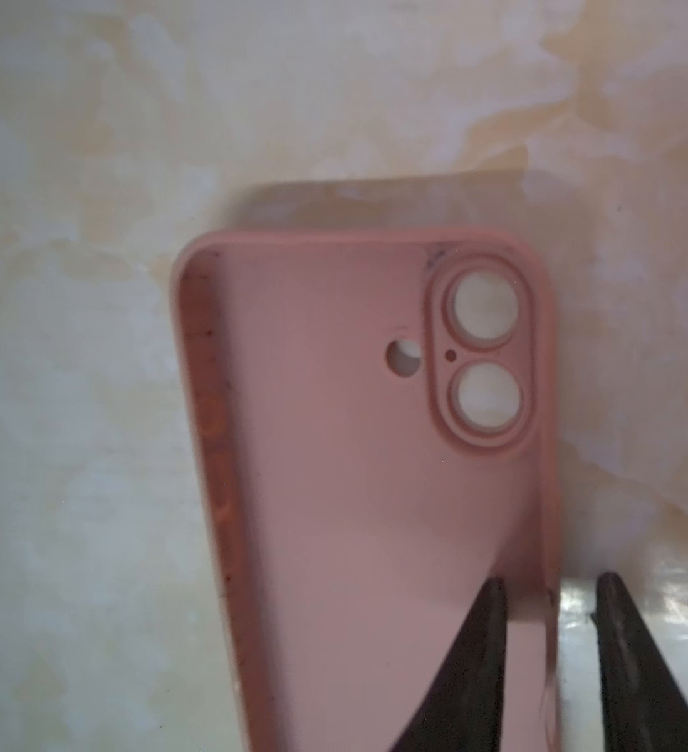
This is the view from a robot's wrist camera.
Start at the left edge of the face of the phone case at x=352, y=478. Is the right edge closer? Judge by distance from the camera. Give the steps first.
Normal (right, down, forward): (-0.51, 0.21, -0.83)
Result: Yes.
